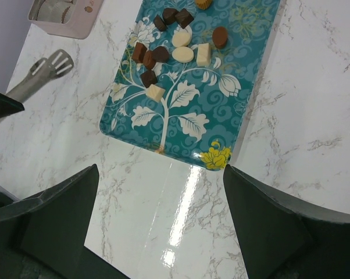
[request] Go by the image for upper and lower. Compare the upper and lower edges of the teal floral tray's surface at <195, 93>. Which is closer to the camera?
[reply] The lower edge.
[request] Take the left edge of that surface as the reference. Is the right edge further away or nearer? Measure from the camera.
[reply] Nearer.
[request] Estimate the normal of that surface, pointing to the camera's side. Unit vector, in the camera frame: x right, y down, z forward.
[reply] [-0.40, -0.19, -0.90]
